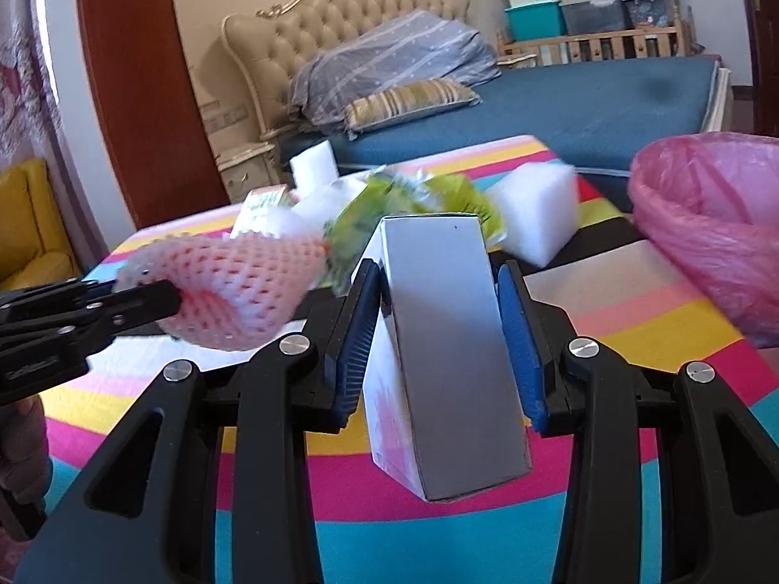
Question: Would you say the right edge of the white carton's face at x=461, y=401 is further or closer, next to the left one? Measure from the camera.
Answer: Further.

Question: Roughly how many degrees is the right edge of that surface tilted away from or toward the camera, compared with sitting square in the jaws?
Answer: Away from the camera by 14 degrees.

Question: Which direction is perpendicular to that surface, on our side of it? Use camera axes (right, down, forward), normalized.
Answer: [0.13, -0.29, -0.95]

